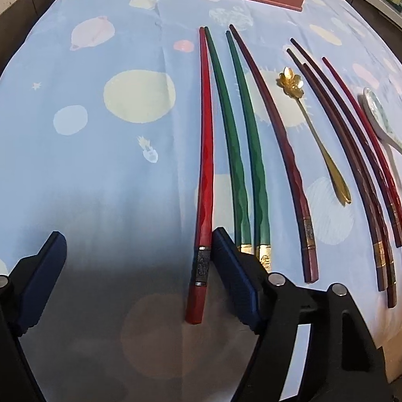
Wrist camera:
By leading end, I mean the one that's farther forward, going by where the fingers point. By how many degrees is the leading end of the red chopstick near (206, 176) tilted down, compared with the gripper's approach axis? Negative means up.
-49
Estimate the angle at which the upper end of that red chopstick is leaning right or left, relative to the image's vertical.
2 degrees right
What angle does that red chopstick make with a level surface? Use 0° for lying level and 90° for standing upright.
1 degree
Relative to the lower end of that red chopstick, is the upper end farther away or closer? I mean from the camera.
farther away
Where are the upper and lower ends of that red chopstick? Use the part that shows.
(201, 27) and (192, 324)
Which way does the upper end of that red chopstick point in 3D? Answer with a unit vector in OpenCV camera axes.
x=0.05, y=-0.94, z=0.34
